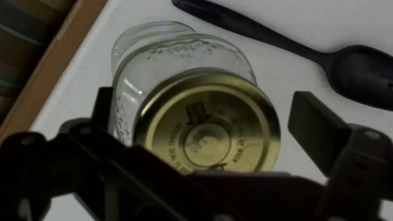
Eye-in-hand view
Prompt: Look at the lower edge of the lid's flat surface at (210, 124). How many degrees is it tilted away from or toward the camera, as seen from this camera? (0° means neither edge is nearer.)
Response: away from the camera by 20 degrees

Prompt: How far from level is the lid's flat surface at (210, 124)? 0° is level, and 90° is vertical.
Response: 4 degrees

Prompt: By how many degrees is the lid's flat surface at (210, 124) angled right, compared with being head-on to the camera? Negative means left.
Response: 17

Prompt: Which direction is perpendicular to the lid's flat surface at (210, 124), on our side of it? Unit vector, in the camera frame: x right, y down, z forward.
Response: (0.23, 0.29, -0.93)

